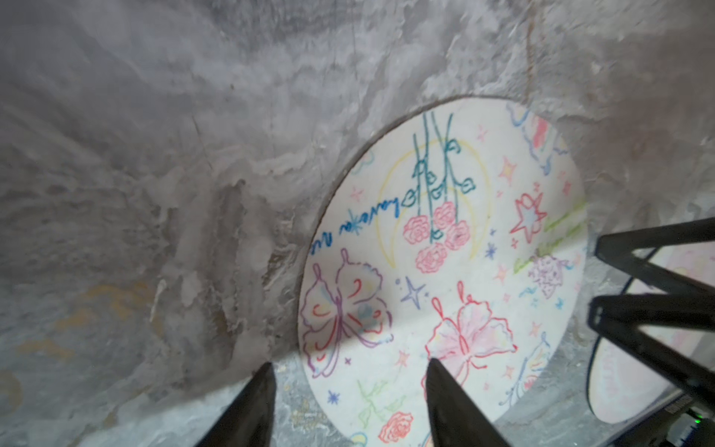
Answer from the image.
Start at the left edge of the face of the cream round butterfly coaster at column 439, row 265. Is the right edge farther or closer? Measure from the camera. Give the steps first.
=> Normal (right, down, forward): (0.34, 0.25, -0.91)
Result: Farther.
